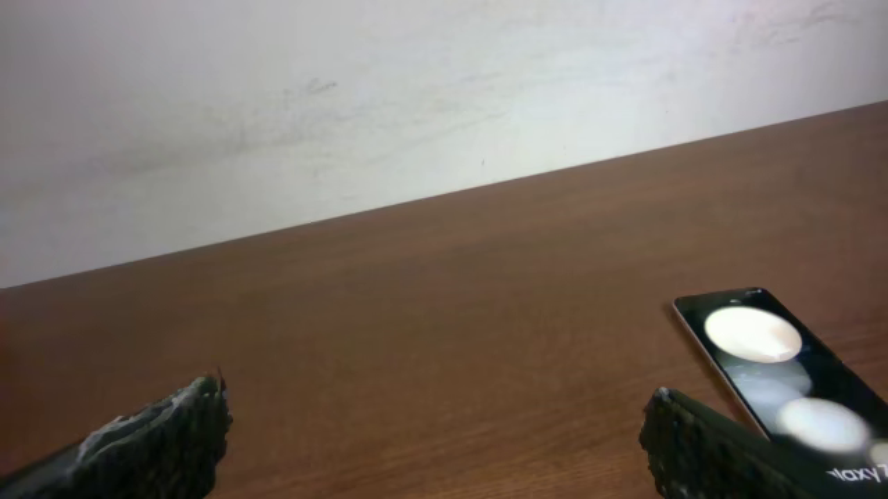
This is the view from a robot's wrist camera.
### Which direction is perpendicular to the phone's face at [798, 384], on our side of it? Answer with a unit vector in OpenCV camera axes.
(-0.18, -0.85, -0.49)

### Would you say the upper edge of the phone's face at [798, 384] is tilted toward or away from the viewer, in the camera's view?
Away

